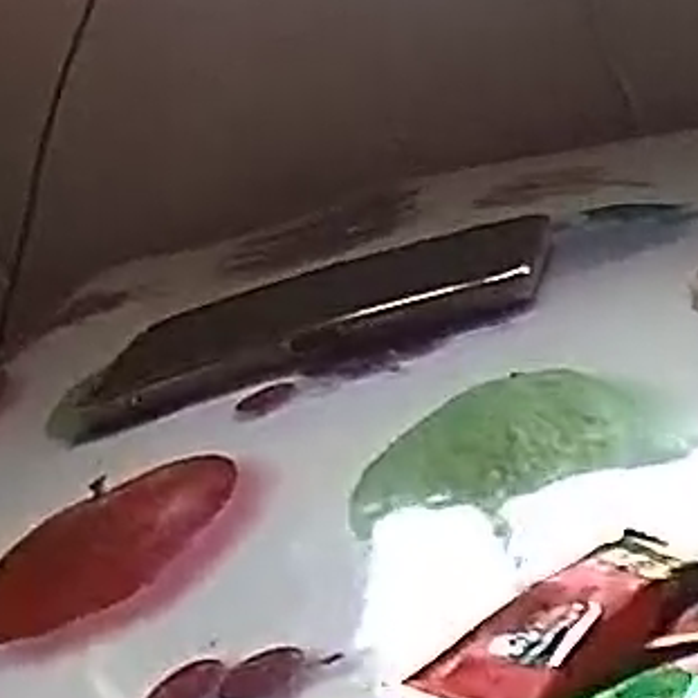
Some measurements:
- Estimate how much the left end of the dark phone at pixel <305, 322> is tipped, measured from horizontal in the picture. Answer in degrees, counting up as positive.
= -17
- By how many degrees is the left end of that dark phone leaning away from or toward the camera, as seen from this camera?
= away from the camera by 18 degrees
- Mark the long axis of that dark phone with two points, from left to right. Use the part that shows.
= <60, 407> and <557, 258>
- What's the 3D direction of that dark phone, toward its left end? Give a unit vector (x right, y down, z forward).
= x=-0.94, y=0.20, z=0.27
